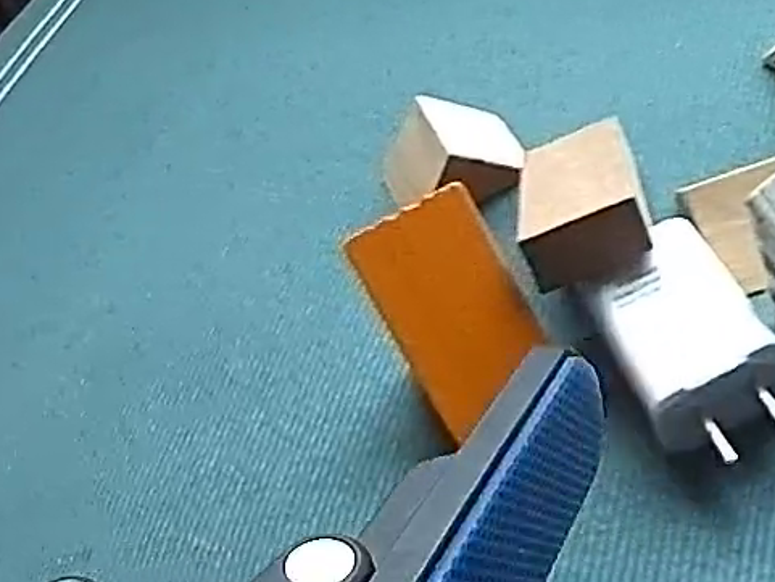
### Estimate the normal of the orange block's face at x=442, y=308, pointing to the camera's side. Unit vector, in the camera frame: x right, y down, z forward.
(-0.05, 0.00, -1.00)

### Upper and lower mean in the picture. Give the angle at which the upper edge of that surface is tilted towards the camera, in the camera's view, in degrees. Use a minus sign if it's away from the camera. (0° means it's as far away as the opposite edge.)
1

